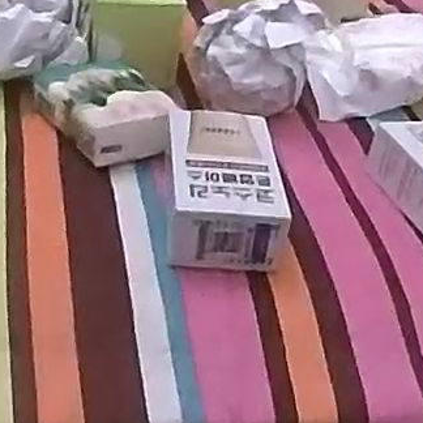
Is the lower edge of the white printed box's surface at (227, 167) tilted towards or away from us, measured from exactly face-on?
Towards.
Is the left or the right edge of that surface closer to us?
Left.
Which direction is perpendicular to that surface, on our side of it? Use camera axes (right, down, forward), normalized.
x=0.15, y=-0.78, z=-0.61
